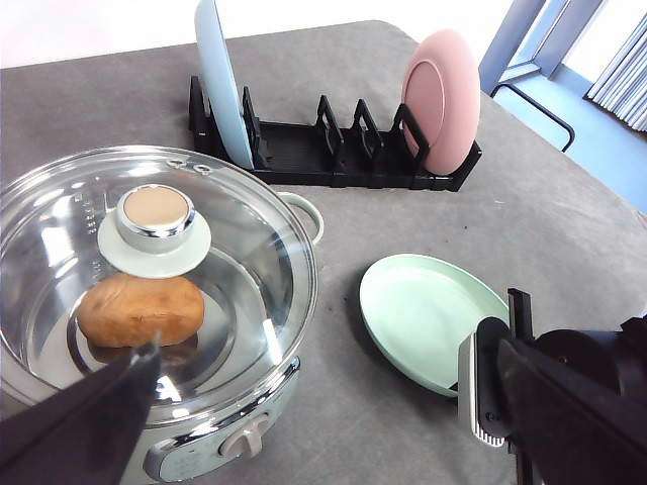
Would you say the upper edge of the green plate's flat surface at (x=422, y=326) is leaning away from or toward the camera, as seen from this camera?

away

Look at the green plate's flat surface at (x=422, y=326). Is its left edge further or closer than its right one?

closer

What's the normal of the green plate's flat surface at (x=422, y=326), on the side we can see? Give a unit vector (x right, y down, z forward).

x=0.26, y=-0.63, z=-0.73

